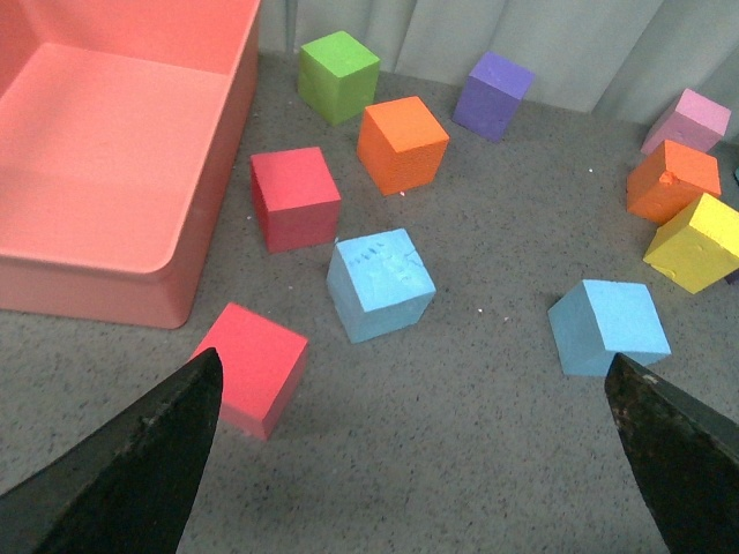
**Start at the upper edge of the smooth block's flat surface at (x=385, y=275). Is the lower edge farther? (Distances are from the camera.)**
no

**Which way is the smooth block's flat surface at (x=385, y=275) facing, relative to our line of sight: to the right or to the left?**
right

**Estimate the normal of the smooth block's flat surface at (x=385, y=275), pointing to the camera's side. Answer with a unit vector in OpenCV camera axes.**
[0.19, -0.51, -0.84]

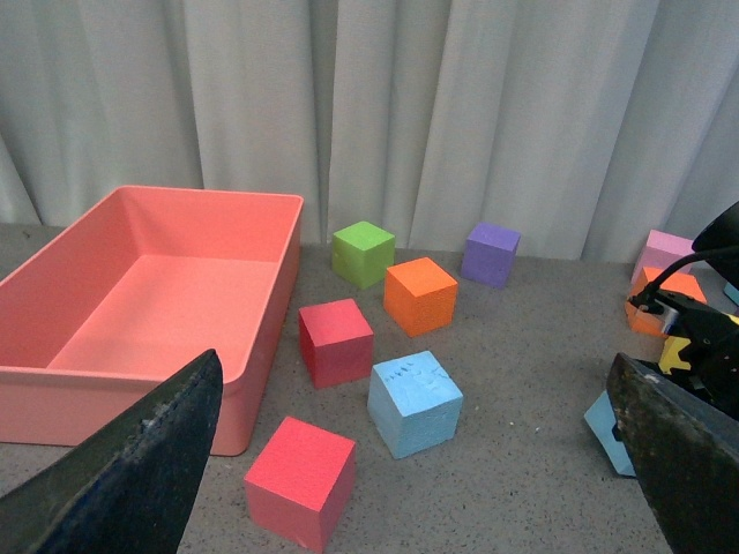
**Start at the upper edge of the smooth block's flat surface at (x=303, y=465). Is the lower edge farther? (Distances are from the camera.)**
no

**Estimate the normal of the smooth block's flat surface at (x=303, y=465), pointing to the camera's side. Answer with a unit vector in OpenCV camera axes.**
[0.06, -0.82, -0.57]

